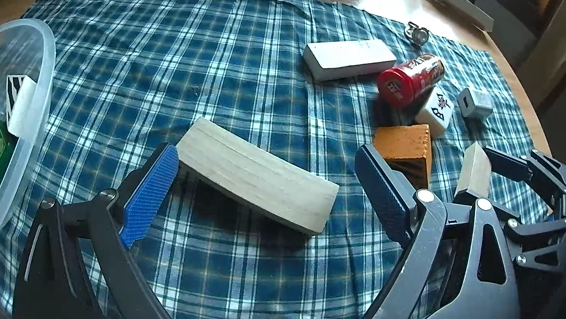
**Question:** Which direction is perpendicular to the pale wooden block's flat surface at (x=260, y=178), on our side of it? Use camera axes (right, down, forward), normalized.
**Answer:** x=0.20, y=-0.35, z=-0.91

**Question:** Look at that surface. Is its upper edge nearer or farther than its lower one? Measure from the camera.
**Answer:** Farther

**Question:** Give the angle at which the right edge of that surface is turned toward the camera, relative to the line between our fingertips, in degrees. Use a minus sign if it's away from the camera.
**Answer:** -7

